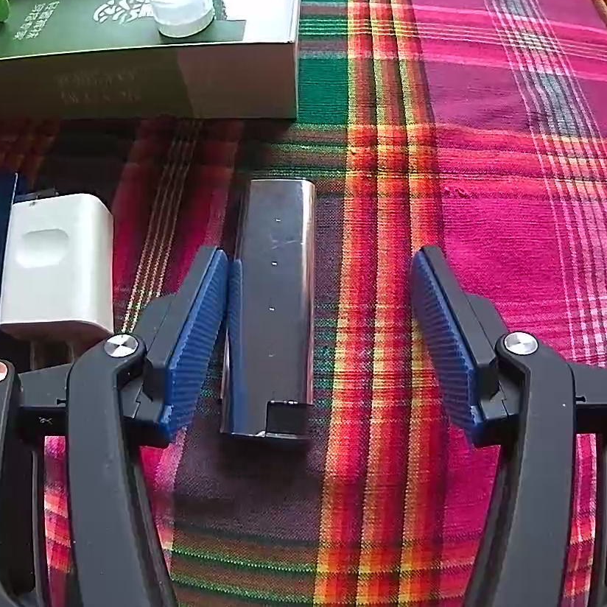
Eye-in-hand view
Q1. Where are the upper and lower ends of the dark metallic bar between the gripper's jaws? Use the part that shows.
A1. <280, 176> and <263, 443>

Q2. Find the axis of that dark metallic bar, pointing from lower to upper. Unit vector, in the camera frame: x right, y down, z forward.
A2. [0.03, -0.93, 0.37]

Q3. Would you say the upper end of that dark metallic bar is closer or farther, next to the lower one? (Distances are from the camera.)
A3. Farther

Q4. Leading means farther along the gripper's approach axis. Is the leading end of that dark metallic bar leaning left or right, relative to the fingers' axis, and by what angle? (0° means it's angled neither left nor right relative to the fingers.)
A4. Right by 1°

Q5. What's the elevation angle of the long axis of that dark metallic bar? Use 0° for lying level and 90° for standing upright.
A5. 4°

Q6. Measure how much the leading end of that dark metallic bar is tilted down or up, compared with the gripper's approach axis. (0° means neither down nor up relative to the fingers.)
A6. Up by 33°

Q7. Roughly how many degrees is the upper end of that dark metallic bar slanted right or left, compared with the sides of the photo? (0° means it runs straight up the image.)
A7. Right by 4°

